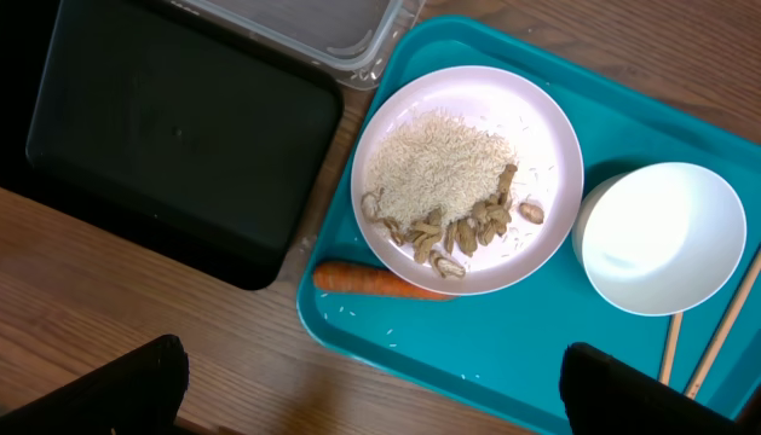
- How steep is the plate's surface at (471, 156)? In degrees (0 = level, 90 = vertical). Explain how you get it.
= Normal (right, down, forward): [-0.01, 0.18, -0.98]
Up: [-0.03, 0.20, -0.98]
Result: 2 degrees
